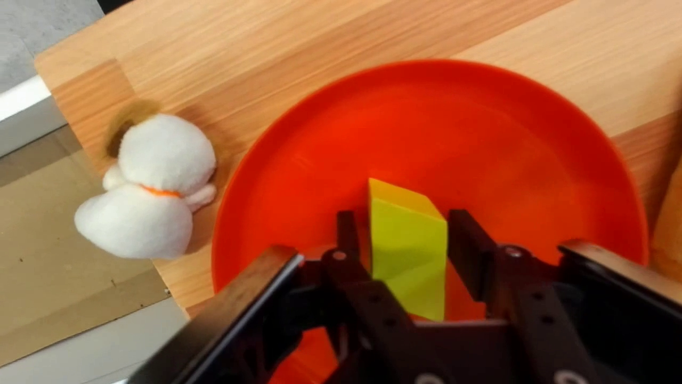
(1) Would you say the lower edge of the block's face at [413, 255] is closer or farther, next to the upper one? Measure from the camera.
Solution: farther
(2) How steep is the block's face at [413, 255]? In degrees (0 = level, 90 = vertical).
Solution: 5°
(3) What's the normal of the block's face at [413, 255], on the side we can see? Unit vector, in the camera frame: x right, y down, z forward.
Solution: (0.01, 0.18, -0.98)
